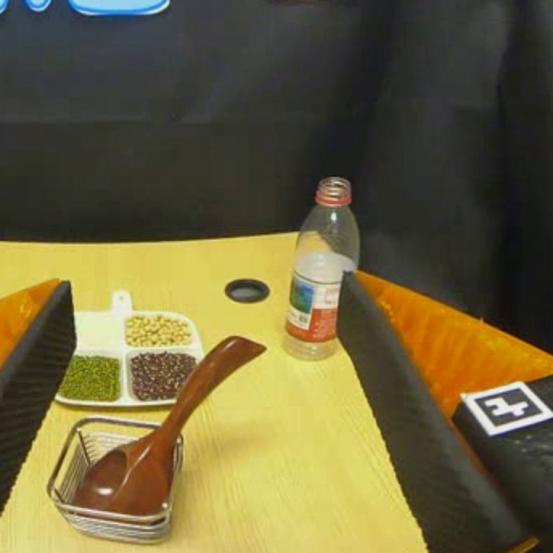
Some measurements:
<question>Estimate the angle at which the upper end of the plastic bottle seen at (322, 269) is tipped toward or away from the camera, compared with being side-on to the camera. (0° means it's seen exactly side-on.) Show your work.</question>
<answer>Ends: upper (336, 177); lower (303, 359)
Axis, lower to upper (right, down, forward): [0.10, -0.89, -0.45]
Result: toward by 27°</answer>
